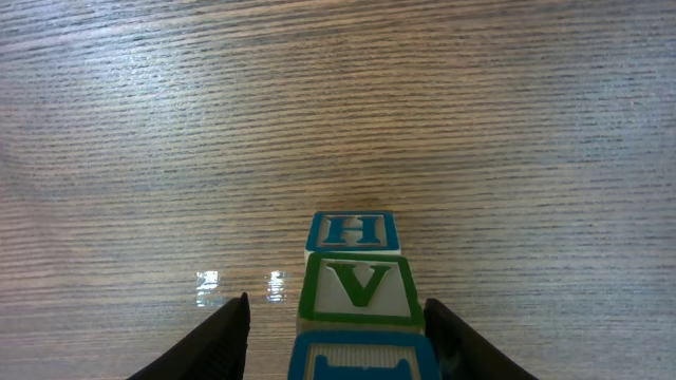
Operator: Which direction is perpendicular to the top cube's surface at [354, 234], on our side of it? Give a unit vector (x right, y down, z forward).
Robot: [-0.02, -0.92, -0.38]
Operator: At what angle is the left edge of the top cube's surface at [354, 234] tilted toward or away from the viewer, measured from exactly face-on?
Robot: 0°
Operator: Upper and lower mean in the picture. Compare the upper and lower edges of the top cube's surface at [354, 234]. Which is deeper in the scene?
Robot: upper
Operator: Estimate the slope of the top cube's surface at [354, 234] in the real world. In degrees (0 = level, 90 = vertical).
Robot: 88°
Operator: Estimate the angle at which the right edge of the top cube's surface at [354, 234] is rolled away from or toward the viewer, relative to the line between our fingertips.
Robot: toward by 2°
